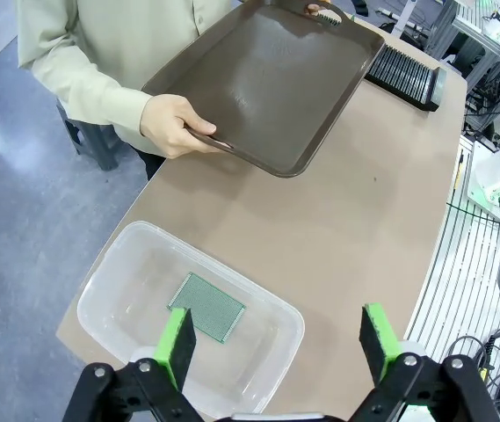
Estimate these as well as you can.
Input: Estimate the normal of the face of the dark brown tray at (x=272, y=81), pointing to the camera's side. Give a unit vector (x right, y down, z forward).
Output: [-0.07, -0.31, -0.95]
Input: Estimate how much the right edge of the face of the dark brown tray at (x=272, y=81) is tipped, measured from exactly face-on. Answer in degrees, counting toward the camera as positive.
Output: 0
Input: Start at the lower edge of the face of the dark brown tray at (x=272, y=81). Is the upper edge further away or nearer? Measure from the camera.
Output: further away
